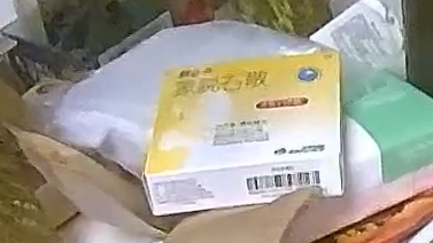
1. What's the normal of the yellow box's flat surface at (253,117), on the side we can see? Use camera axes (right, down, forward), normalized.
x=-0.16, y=-0.79, z=-0.59
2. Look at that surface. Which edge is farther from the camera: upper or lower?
upper
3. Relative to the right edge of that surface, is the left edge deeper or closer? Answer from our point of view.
deeper
